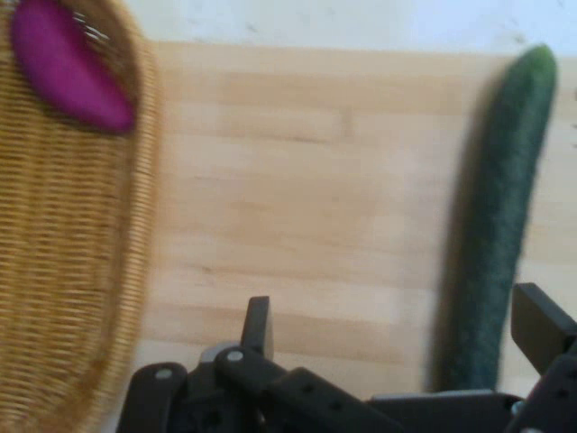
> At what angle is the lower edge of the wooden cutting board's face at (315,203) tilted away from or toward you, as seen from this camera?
12 deg toward
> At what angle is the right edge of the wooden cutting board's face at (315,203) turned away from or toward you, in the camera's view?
1 deg toward
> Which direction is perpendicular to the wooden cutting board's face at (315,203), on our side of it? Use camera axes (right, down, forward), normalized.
x=-0.07, y=-0.18, z=-0.98
